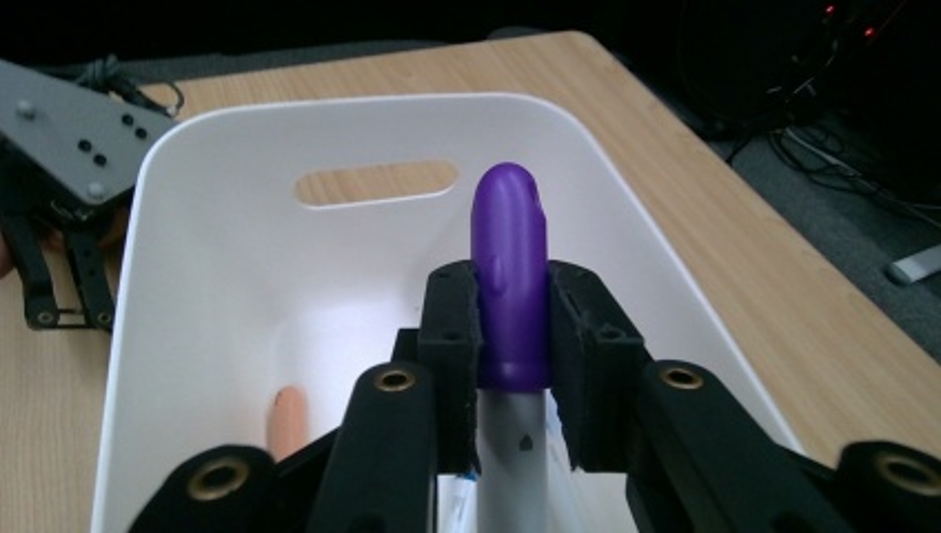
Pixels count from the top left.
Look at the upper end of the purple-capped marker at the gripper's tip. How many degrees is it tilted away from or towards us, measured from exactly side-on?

away from us by 23 degrees

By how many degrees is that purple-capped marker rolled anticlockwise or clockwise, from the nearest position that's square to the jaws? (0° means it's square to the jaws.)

anticlockwise by 3 degrees

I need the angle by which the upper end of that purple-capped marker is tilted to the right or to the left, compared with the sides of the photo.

to the left by 4 degrees

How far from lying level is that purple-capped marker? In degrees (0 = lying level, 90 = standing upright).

12 degrees

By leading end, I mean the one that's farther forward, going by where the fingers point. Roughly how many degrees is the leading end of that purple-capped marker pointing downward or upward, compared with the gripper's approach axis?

upward by 49 degrees

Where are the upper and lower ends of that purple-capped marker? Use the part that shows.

(502, 163) and (518, 390)

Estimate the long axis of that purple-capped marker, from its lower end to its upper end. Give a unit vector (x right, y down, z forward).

[-0.03, -0.92, 0.40]

